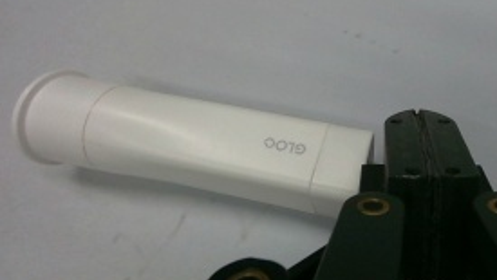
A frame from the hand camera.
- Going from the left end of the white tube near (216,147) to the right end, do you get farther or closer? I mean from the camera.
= closer
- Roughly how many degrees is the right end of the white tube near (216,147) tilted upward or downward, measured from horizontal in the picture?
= 11° down
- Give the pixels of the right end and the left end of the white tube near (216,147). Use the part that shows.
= (366,176) and (14,108)
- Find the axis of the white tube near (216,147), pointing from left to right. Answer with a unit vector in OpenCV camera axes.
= [0.91, 0.19, -0.37]
